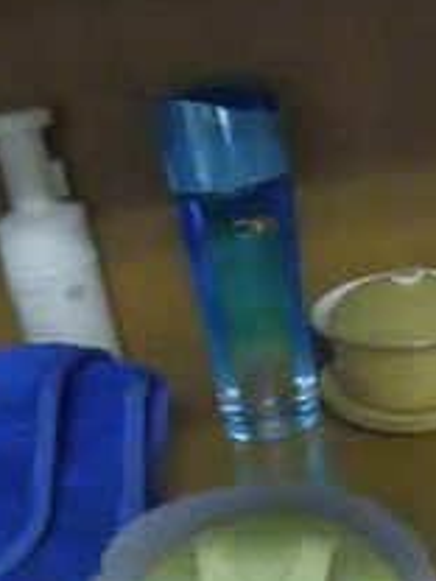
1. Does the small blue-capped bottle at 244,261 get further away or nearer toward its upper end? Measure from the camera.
Nearer
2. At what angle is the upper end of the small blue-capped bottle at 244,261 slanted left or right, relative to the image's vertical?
Left by 11°
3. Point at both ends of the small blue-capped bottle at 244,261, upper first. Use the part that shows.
211,85 and 277,437
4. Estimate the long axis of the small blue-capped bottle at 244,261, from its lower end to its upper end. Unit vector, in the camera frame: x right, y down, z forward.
x=-0.16, y=-0.89, z=-0.42
